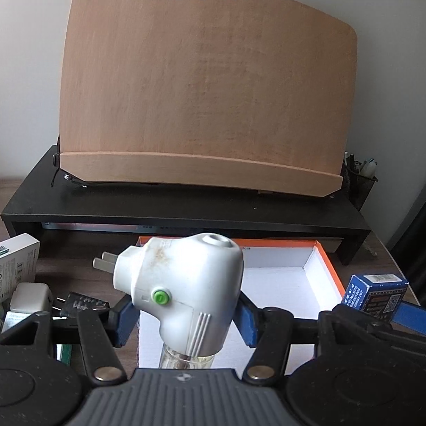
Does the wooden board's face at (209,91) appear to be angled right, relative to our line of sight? Yes
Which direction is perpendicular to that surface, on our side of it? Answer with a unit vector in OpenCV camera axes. x=0.18, y=0.38, z=-0.91
